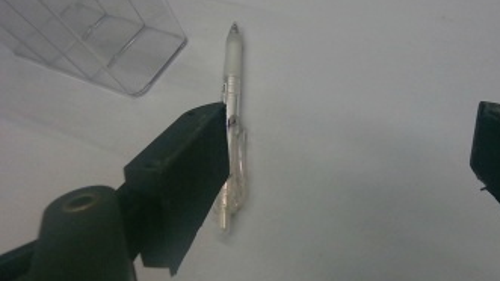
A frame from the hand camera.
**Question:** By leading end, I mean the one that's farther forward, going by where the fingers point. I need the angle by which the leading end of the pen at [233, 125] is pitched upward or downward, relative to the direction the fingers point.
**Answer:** 43° up.

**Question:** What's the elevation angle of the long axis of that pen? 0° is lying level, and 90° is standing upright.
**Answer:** 4°.

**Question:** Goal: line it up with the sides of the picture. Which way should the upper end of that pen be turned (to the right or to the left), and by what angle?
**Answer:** Turn it 1° right.

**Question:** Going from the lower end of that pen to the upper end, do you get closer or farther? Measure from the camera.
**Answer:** Farther.

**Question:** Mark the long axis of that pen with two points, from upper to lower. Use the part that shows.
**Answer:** [232, 23] and [235, 231]

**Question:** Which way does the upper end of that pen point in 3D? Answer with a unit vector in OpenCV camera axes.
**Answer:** x=-0.05, y=-0.92, z=0.40

